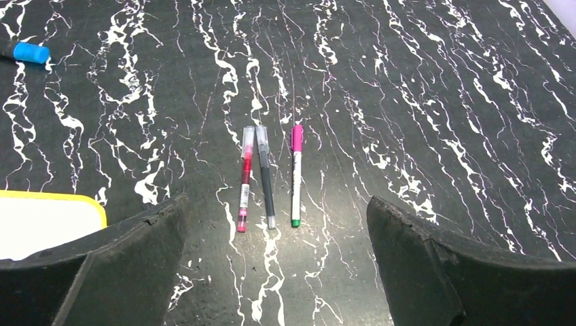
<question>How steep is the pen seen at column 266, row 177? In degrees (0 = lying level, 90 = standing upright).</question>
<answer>1°.</answer>
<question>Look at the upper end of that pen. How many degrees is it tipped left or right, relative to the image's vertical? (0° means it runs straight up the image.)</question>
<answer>Left by 6°.</answer>
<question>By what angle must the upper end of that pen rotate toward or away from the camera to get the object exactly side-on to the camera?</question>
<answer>Turn it toward the camera by 20°.</answer>
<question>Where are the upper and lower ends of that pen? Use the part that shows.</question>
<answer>column 260, row 125 and column 271, row 229</answer>
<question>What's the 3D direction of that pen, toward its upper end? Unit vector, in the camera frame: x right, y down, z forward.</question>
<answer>[-0.13, -0.92, 0.36]</answer>
